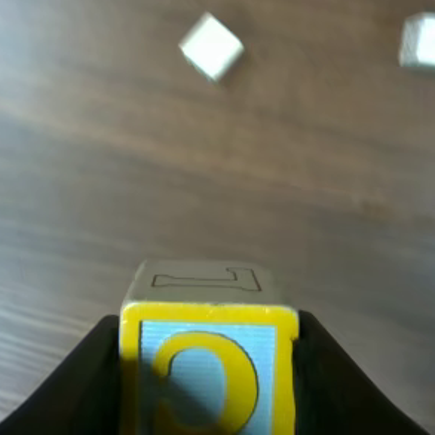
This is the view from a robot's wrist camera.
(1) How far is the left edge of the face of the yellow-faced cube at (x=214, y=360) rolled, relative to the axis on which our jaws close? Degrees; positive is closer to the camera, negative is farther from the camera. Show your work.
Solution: Normal (right, down, forward): x=0.01, y=0.20, z=-0.98
Line between the fingertips: x=1.00, y=0.01, z=0.02
Result: -1
